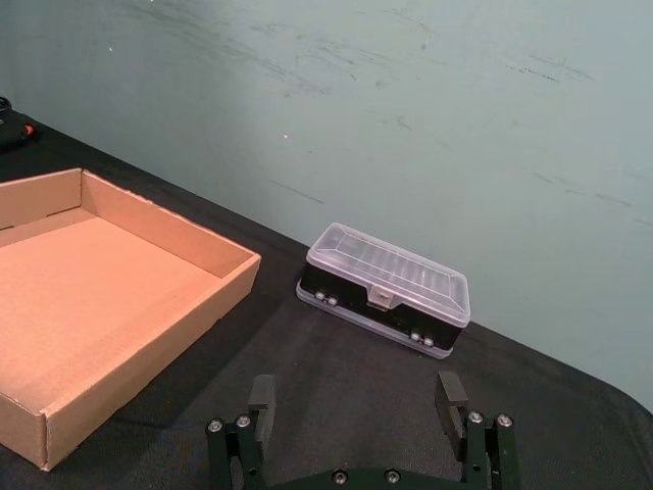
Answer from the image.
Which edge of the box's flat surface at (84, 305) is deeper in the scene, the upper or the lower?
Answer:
upper
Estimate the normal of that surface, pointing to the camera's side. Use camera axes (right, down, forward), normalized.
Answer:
[0.31, -0.85, -0.44]
